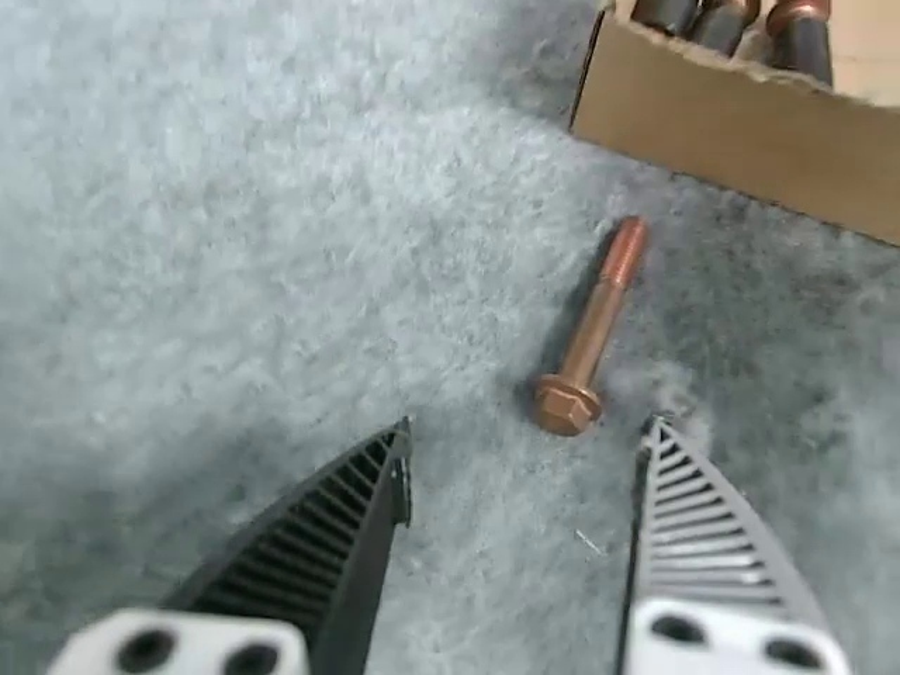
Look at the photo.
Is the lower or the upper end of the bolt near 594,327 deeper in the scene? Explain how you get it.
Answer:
Ends: lower 552,433; upper 638,217
Axis, upper to lower (right, down, forward): [-0.41, 0.80, -0.44]
Result: the upper end
